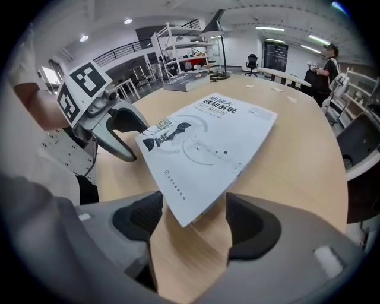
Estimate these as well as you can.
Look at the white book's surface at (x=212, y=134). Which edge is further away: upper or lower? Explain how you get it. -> Normal (right, down, forward): x=-0.17, y=-0.59, z=-0.79
Result: Upper.
